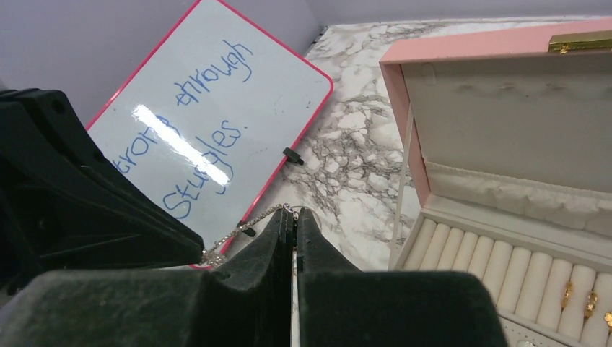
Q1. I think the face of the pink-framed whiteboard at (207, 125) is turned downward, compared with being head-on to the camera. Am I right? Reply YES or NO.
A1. NO

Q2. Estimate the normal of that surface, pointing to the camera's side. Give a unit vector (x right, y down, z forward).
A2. x=0.20, y=-0.13, z=-0.97

